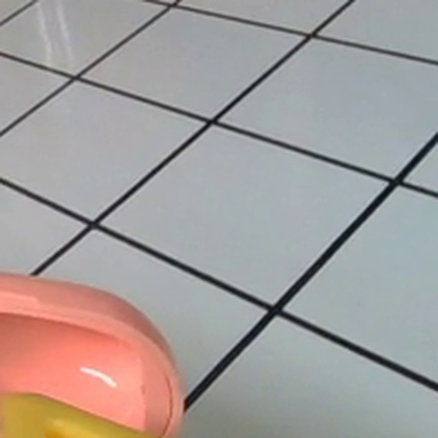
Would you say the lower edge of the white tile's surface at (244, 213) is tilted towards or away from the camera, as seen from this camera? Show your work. Normal (right, down, forward): [-0.06, -0.75, -0.66]
Result: towards
